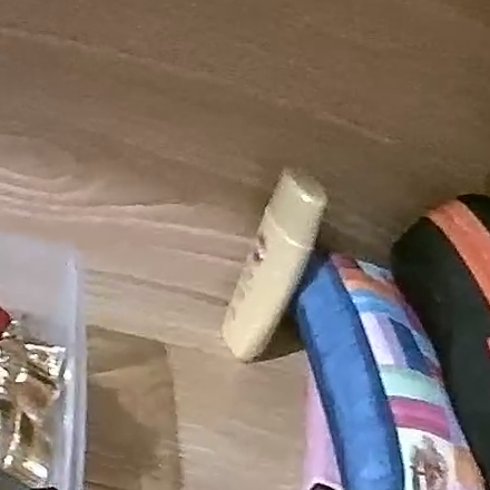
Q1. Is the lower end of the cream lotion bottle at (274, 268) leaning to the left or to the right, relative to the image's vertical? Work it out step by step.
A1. Ends: lower (236, 359); upper (307, 175)
Result: to the left

